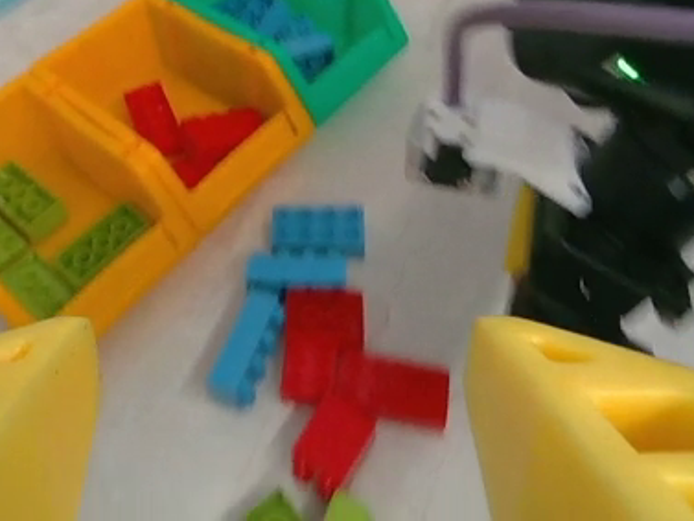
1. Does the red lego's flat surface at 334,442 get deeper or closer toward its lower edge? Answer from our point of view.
Closer
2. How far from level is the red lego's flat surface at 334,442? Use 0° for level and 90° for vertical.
1°
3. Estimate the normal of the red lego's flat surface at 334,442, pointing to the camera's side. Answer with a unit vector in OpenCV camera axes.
[0.01, -0.51, -0.86]
